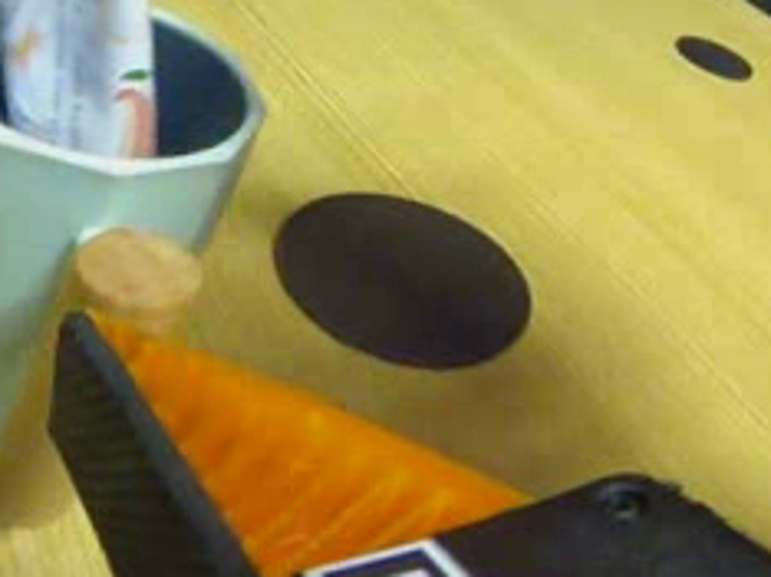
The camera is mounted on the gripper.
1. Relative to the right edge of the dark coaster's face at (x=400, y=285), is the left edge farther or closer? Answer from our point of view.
Closer.
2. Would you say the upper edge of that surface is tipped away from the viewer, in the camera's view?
Yes.
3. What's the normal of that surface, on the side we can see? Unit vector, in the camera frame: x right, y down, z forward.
x=0.40, y=-0.66, z=-0.63
